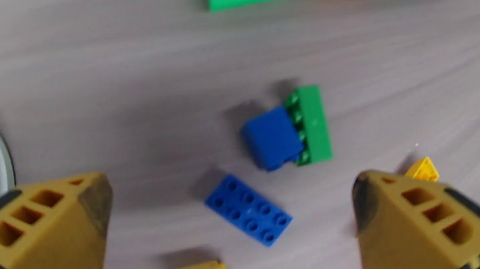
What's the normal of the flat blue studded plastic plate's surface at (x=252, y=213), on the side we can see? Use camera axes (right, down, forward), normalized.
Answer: (0.18, -0.19, -0.97)
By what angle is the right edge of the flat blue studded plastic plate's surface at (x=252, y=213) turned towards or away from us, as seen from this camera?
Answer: 13° away from us.
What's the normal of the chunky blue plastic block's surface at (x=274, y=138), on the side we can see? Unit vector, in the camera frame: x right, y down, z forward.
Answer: (0.13, -0.17, -0.98)
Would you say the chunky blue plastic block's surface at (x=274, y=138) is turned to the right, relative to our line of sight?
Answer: Yep.
